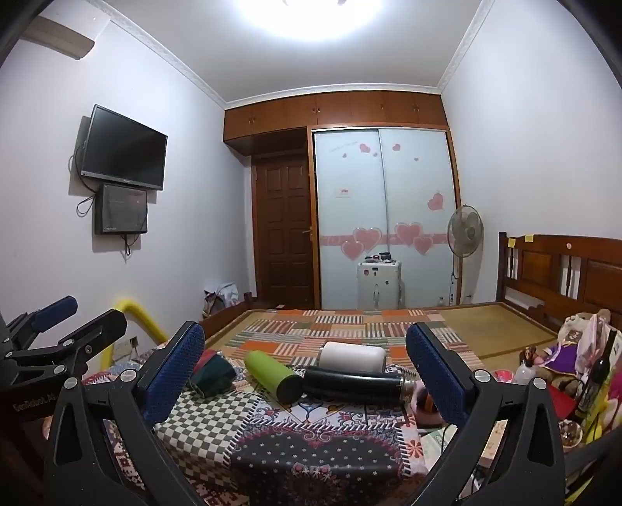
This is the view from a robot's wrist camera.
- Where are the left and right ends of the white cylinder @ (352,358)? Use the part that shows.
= (318,353) and (386,361)
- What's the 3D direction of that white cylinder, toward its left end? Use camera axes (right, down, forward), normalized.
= [-0.90, 0.01, 0.43]
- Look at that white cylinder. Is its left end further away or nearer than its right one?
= Further away.
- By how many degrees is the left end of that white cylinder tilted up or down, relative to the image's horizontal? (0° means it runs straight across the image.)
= Up by 7°.
